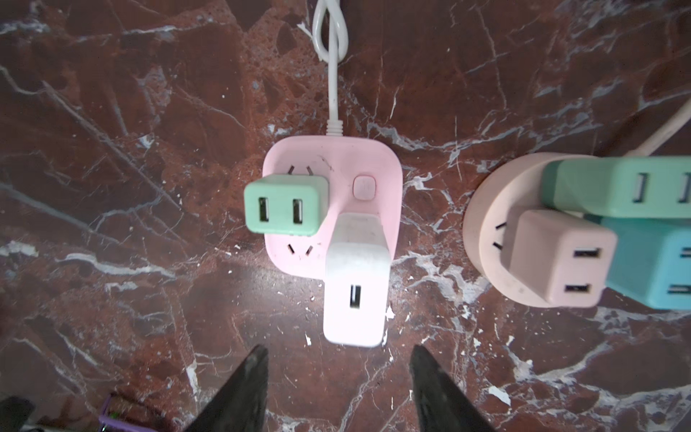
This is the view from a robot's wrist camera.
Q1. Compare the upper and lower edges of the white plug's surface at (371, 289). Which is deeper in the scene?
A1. the lower edge

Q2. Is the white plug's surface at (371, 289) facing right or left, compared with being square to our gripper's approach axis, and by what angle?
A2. left by 6°

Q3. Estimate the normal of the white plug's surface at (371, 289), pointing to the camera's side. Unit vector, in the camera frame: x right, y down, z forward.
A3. x=-0.06, y=0.27, z=-0.96

